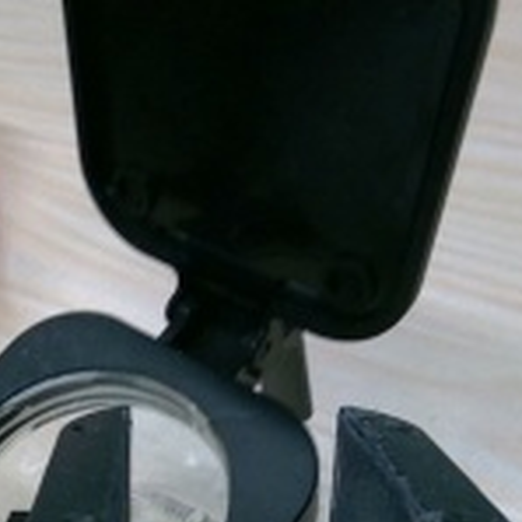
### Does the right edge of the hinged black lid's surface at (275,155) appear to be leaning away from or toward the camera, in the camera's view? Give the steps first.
Normal (right, down, forward): (-0.58, 0.46, -0.67)
Result: Toward

